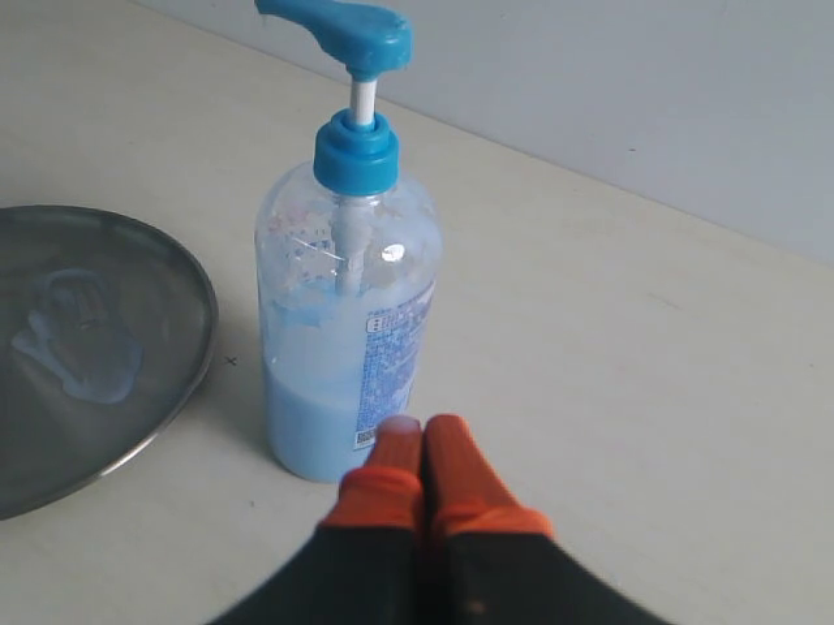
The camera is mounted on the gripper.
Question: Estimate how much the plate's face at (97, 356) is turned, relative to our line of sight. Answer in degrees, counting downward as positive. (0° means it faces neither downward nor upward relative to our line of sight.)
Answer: -38

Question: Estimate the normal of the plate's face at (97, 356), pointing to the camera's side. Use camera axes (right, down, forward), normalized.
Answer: x=0.08, y=-0.64, z=-0.76

